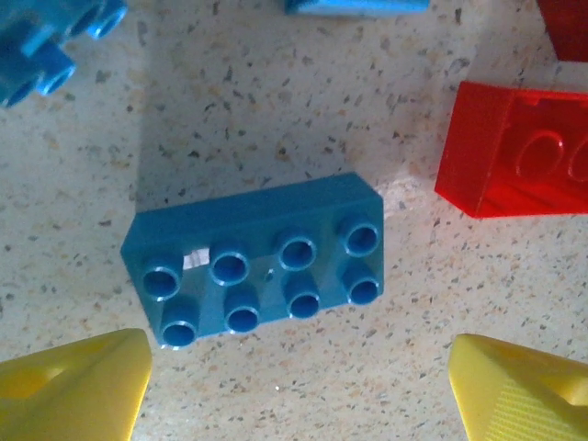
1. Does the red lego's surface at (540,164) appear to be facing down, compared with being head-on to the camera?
Yep
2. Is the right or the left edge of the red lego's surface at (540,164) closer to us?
Left
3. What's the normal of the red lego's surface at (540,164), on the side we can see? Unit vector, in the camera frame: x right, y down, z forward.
(0.19, 0.41, -0.89)
